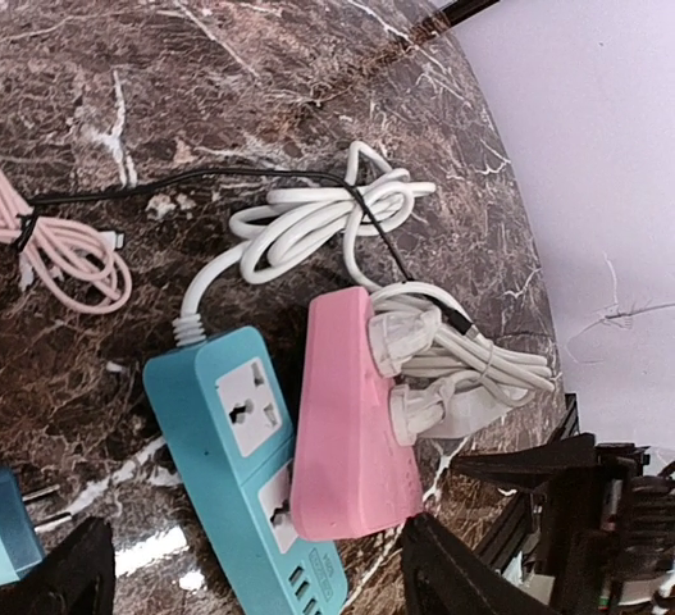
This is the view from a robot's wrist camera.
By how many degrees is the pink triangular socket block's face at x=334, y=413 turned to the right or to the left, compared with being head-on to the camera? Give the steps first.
Normal (right, down, forward): [-0.27, -0.67, -0.69]
Result: To the left by 18°
